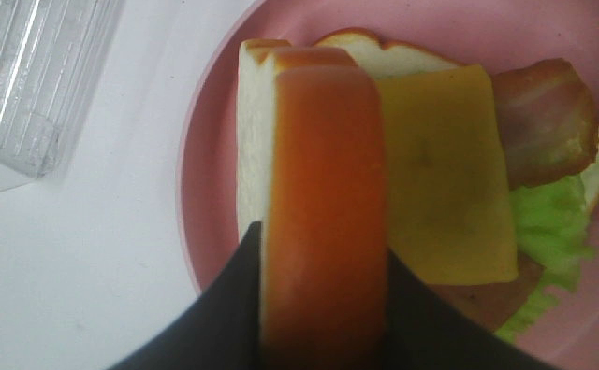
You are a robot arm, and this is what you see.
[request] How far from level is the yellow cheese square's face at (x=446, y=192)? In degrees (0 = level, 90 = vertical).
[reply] 2°
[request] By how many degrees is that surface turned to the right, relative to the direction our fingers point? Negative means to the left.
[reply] -16
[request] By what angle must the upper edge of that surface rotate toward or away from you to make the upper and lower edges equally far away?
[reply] turn it 10° away from me
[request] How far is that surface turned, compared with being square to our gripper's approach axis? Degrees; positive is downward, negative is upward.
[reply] -18
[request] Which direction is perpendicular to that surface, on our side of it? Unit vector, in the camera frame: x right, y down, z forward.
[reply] x=-0.24, y=0.16, z=-0.96
